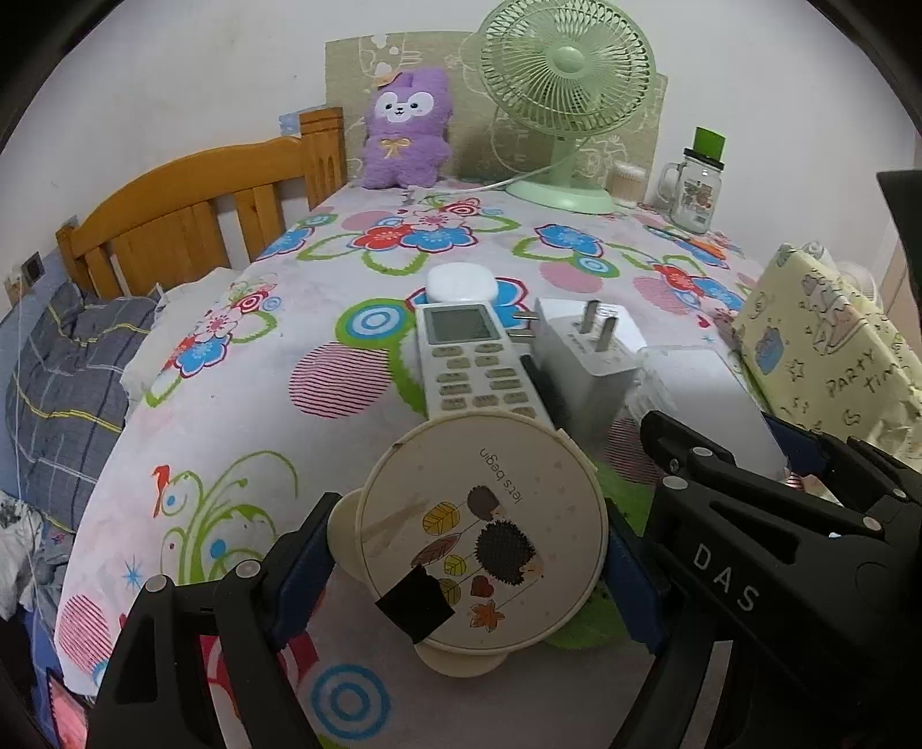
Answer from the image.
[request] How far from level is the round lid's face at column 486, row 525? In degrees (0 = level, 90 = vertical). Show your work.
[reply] Normal (right, down, forward): (-0.01, -0.35, -0.94)
Up: (0.04, -0.73, -0.69)
Result: 27 degrees
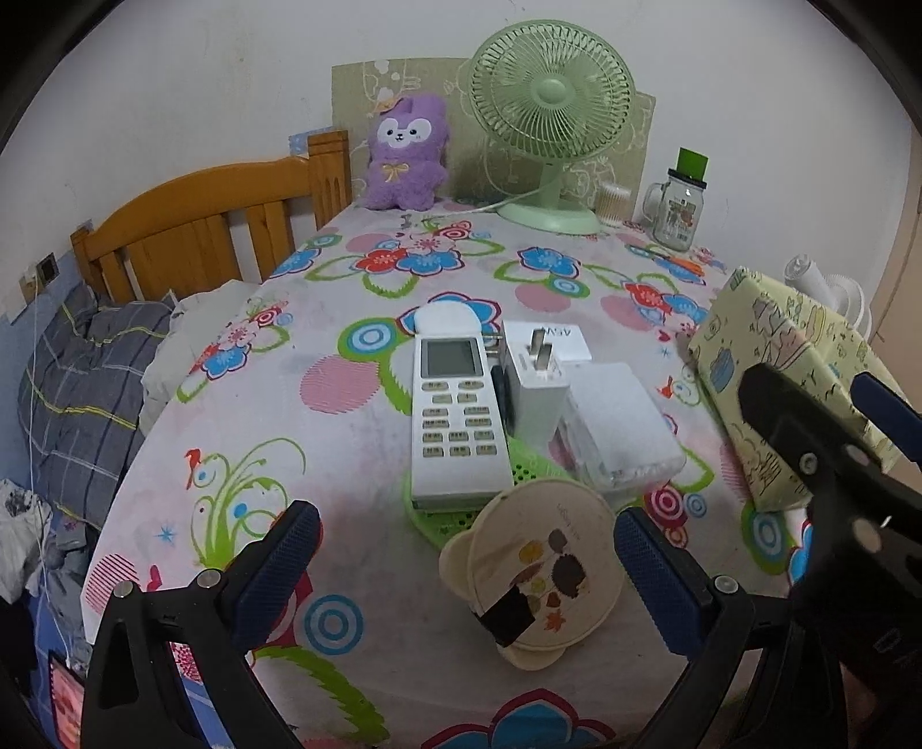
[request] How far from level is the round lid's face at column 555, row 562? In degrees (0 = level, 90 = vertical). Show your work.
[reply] Normal (right, down, forward): (0.25, -0.45, -0.86)
Up: (0.04, -0.74, -0.67)
Result: 24 degrees
